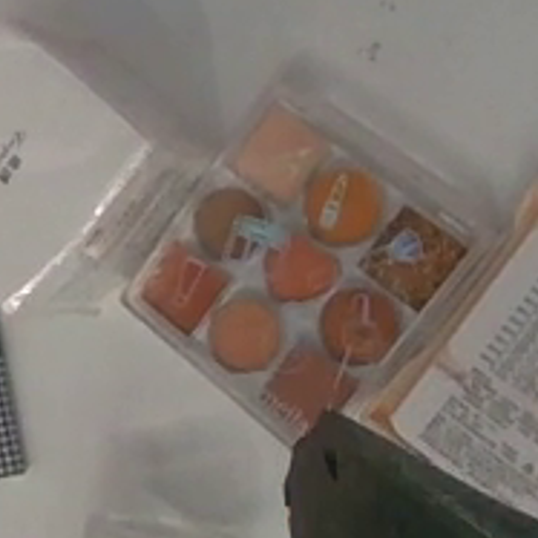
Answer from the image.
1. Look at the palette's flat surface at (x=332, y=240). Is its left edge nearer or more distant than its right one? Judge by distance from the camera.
more distant
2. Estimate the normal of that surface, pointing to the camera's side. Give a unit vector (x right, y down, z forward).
x=-0.34, y=-0.04, z=-0.94
